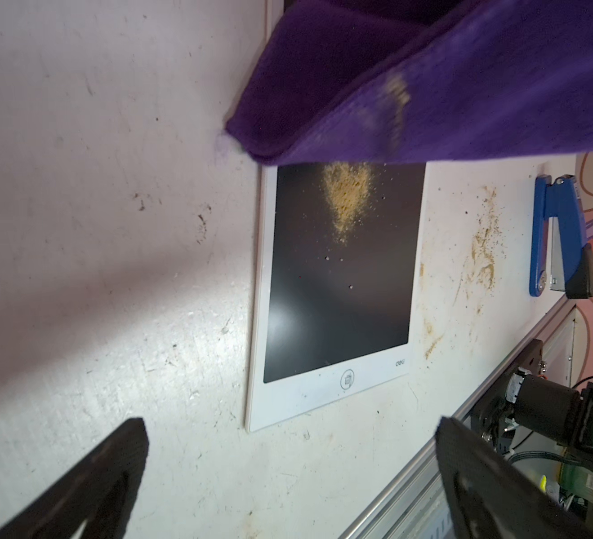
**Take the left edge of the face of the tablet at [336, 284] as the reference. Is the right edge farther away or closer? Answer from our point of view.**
farther away

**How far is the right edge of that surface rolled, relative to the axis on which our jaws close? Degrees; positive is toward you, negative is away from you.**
-35

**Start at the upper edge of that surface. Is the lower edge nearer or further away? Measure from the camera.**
further away

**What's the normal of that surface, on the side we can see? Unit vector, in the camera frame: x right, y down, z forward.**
(0.60, 0.13, -0.79)

